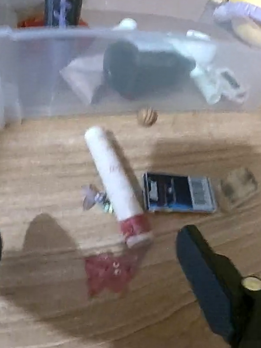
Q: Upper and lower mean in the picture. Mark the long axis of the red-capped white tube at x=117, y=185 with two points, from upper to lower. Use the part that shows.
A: x=92, y=127 and x=141, y=244
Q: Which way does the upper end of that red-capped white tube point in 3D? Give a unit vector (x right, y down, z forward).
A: (-0.37, -0.79, 0.48)
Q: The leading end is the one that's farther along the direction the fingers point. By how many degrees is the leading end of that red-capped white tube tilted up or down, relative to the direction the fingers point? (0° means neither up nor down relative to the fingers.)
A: 37° up
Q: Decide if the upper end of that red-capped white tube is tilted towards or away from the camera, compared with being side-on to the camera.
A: away
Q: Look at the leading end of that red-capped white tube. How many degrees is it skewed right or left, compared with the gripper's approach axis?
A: 20° left
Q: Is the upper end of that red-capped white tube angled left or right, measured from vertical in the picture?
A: left
